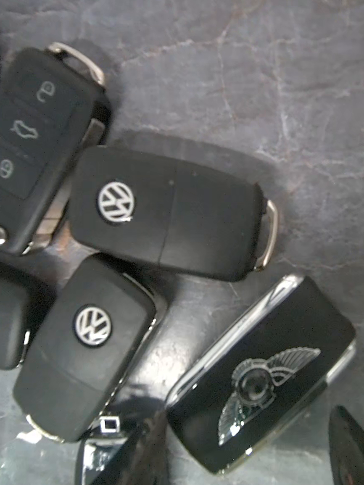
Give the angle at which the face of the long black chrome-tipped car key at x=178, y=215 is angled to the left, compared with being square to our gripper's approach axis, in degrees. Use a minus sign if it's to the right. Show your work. Normal (right, down, forward): x=-0.28, y=0.06, z=-0.96
Fingers: x=0.22, y=-0.42, z=0.88
Result: 3
